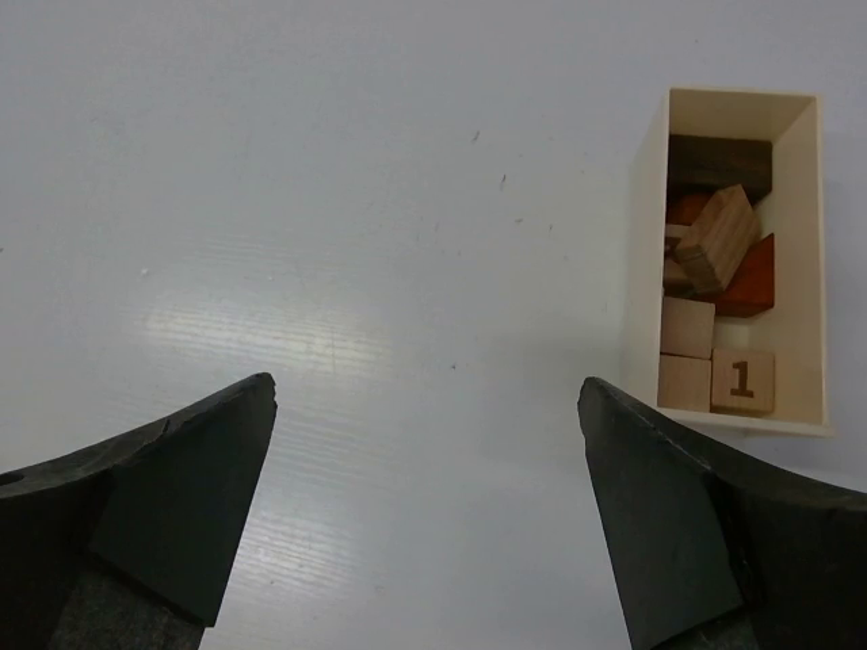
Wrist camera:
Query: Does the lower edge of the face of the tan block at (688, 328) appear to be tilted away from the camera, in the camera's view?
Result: No.
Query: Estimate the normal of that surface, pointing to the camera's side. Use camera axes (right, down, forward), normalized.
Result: [-0.14, -0.20, -0.97]
